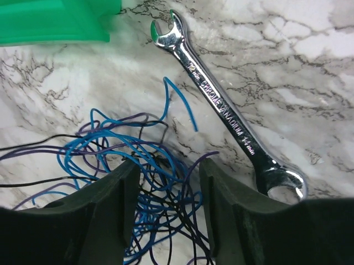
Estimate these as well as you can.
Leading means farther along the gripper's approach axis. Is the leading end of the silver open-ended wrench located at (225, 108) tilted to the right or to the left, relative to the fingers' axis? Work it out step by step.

Ends: upper (159, 15); lower (292, 205)
Axis, lower to upper (right, down, forward): x=-0.55, y=-0.83, z=0.10
Fingers: x=0.00, y=-0.76, z=0.65
Result: Left

